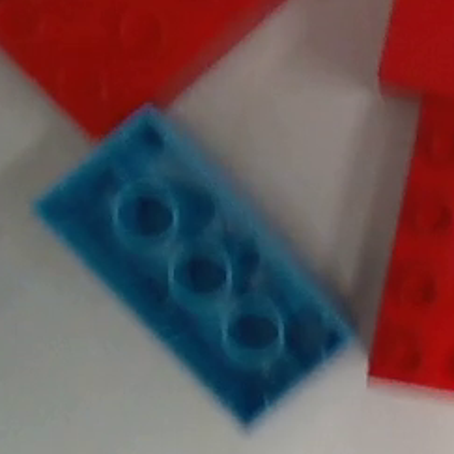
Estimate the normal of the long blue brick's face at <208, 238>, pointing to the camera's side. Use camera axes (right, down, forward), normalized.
x=-0.23, y=0.10, z=-0.97
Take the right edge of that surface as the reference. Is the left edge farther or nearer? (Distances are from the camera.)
farther
